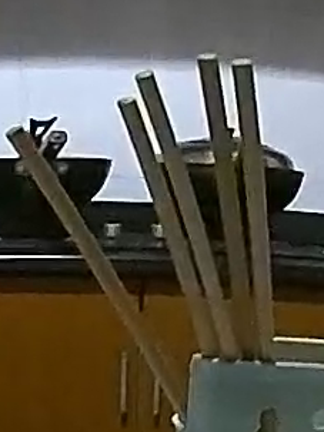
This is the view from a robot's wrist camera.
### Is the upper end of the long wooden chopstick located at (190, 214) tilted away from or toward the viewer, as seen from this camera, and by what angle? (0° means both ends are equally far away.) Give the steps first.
Ends: upper (141, 72); lower (234, 359)
Axis, lower to upper (right, down, forward): x=-0.28, y=-0.86, z=-0.42
Result: Toward by 26 degrees

